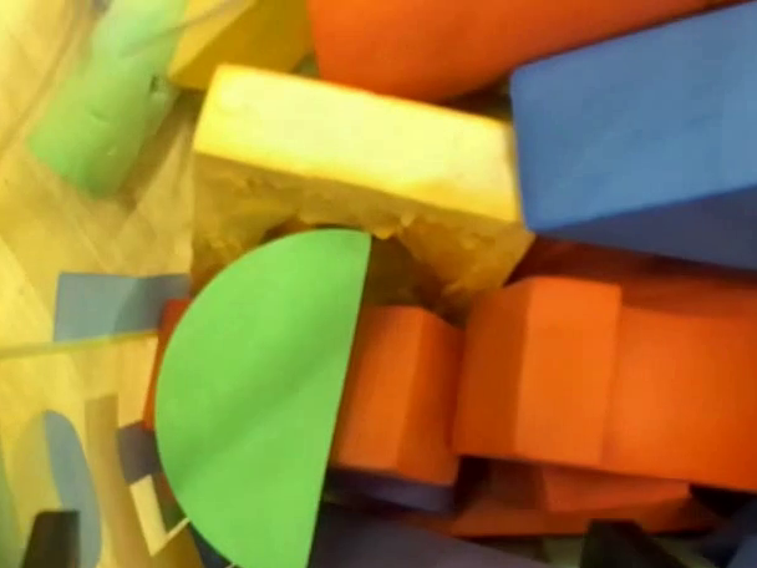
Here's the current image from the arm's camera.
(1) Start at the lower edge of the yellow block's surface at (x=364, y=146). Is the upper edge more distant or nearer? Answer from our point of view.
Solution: More distant.
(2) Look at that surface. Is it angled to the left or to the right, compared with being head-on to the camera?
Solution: Right.
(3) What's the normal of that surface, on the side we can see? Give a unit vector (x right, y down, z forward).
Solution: [0.15, -0.31, -0.94]
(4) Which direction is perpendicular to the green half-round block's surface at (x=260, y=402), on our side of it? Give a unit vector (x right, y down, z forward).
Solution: [0.24, -0.17, -0.96]
